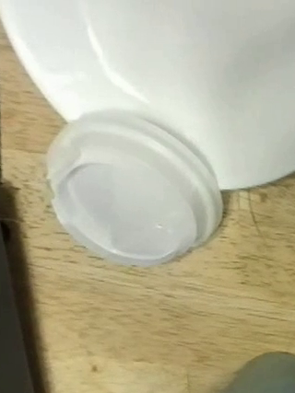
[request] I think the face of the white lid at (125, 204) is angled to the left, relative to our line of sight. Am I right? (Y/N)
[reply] Y
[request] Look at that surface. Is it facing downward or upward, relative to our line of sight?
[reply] Downward.
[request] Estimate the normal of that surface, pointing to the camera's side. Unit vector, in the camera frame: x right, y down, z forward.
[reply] (-0.39, 0.52, -0.75)
